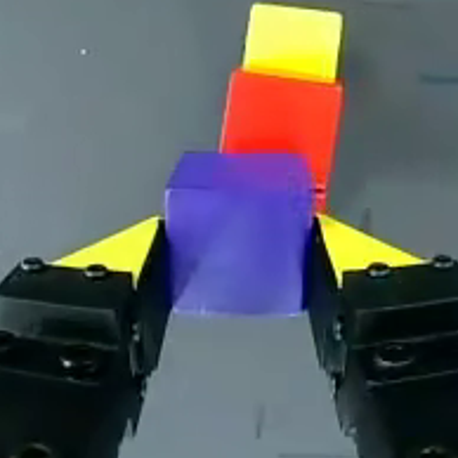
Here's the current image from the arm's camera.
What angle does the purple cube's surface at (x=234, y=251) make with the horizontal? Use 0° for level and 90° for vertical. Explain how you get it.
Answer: Normal (right, down, forward): [-0.07, 0.50, -0.86]
Up: [-0.14, 0.38, -0.92]
Result: 9 degrees
